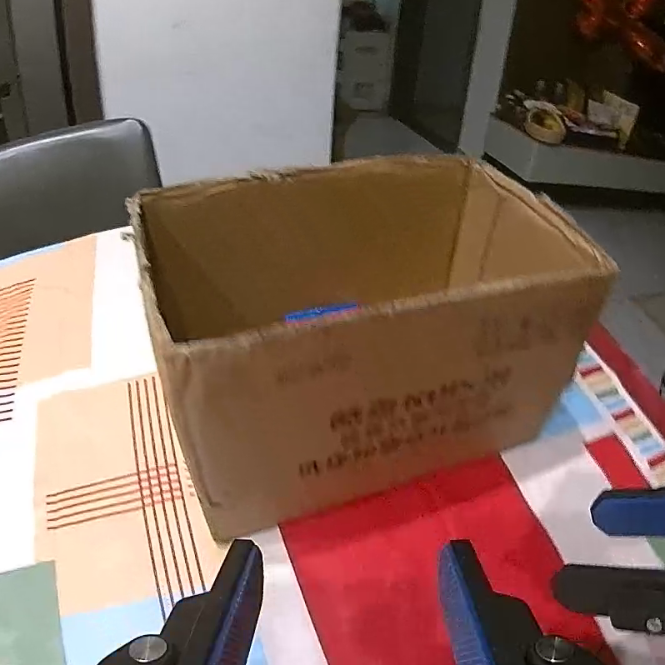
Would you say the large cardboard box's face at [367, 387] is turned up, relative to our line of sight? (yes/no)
no
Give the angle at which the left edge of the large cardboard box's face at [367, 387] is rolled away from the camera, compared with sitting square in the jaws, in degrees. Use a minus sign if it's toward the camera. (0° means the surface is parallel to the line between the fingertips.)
-22
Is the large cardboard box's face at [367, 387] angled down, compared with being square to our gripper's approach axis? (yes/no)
yes
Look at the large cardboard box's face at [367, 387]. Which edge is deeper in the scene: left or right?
right
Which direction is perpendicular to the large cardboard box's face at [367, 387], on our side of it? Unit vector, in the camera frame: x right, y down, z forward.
[0.36, 0.63, -0.69]
